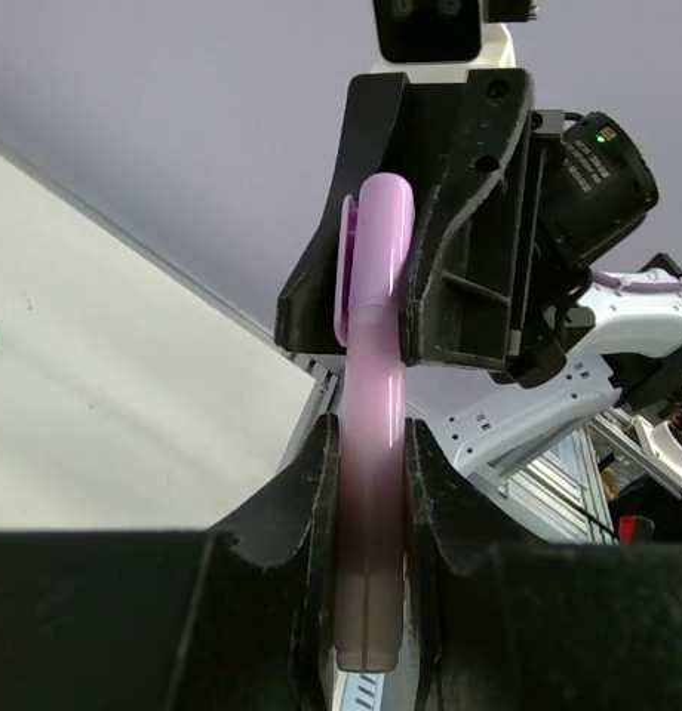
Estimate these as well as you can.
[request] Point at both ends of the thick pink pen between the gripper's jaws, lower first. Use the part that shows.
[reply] (x=370, y=671) and (x=372, y=173)
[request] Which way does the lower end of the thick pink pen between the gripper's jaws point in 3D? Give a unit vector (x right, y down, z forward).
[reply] x=-0.02, y=0.95, z=-0.32
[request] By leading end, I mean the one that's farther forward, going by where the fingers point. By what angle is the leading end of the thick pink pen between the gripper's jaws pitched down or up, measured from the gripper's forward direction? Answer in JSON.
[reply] {"direction": "up", "degrees": 23}
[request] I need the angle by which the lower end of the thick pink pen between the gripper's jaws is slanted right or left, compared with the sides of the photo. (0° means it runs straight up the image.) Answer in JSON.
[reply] {"direction": "none", "degrees": 0}
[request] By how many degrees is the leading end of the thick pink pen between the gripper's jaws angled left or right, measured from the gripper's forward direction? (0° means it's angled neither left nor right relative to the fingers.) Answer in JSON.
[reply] {"direction": "left", "degrees": 1}
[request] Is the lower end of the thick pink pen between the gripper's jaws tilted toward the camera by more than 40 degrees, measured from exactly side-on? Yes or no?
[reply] no
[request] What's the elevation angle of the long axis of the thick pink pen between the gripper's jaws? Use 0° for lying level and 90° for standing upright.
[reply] 27 degrees
